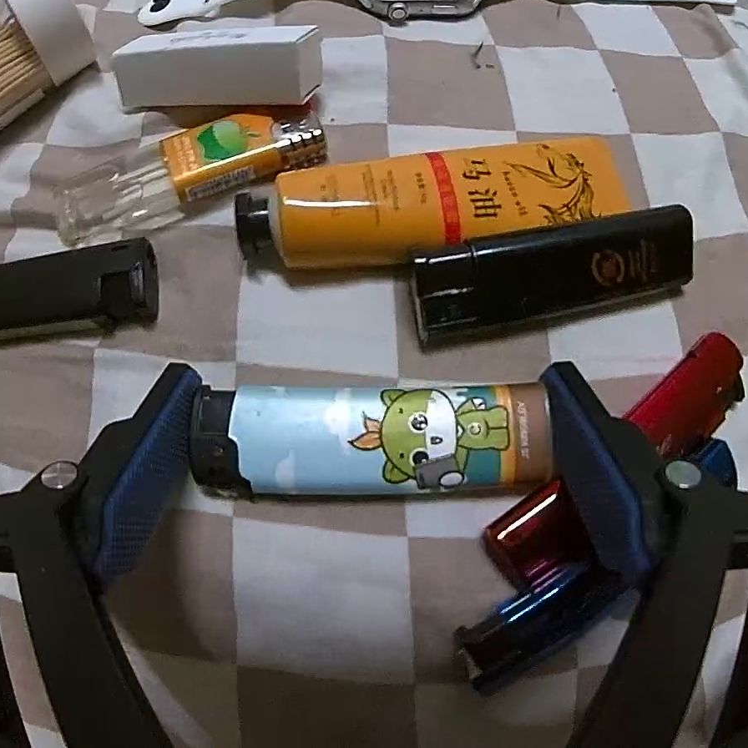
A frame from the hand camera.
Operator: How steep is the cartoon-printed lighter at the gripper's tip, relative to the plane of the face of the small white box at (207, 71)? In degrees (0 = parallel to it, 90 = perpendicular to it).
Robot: 14°
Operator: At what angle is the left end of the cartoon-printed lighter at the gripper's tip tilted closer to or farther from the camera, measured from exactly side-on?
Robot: Closer to the camera by 1°
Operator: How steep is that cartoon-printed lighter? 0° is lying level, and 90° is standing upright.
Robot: 1°
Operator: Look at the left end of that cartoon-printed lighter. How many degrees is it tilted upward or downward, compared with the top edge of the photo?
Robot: Downward by 2°
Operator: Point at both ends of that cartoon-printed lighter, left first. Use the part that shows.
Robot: (189, 441) and (550, 431)
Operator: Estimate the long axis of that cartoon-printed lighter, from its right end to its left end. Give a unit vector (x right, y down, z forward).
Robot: [-1.00, 0.03, -0.03]
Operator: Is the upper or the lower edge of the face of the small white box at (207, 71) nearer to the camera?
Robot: The upper edge
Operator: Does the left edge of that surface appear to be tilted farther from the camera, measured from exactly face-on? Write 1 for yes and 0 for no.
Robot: 1
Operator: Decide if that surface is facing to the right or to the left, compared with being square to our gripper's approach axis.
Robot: To the left
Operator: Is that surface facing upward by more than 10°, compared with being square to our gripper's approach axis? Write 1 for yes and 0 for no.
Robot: 0
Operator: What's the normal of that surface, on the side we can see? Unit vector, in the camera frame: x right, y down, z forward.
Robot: [-0.20, 0.76, -0.62]
